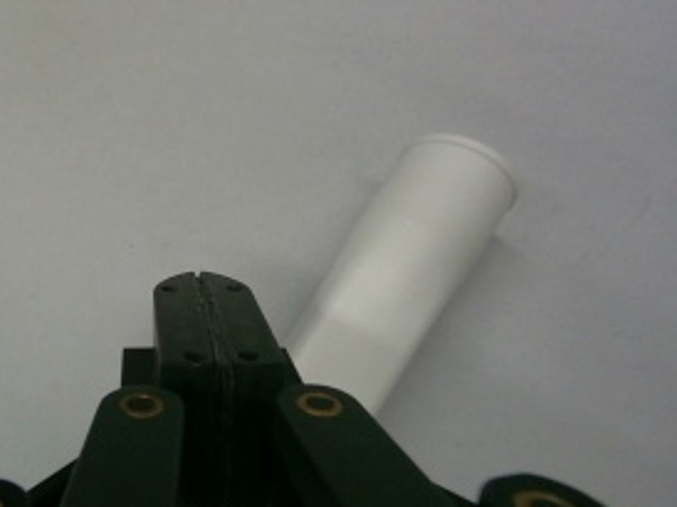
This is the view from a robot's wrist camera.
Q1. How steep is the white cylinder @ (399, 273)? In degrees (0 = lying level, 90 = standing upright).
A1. 7 deg

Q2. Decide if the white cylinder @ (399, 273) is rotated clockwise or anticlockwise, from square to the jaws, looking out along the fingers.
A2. Clockwise

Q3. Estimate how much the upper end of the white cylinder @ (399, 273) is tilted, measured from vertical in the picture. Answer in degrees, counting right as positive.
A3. 30

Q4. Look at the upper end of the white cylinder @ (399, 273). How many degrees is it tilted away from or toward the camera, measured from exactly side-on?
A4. 19 deg away from the camera

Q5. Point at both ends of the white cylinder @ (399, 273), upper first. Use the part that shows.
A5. (476, 141) and (329, 392)

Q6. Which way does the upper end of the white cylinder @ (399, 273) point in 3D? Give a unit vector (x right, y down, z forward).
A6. [0.47, -0.83, 0.30]

